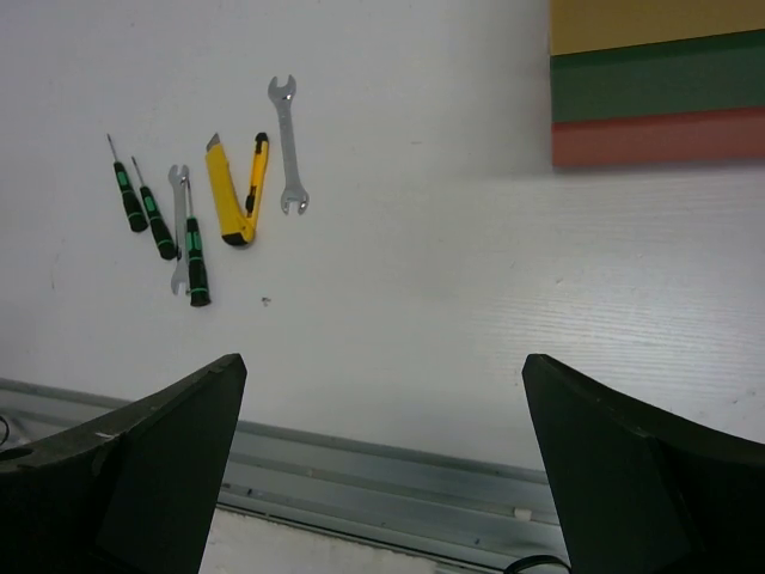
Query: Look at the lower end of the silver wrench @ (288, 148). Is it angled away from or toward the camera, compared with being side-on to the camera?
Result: Toward the camera.
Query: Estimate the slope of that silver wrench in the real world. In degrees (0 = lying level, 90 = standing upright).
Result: 0°.
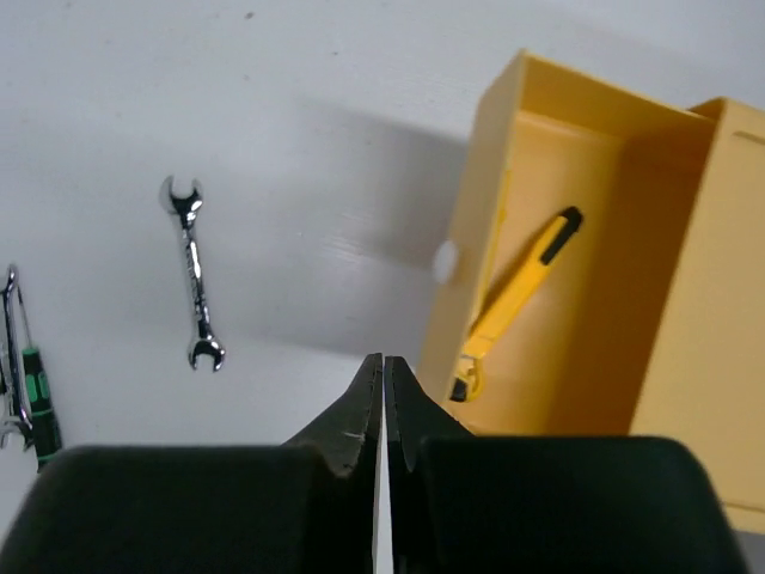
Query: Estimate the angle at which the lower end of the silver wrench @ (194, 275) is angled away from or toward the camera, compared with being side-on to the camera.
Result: 2° away from the camera.
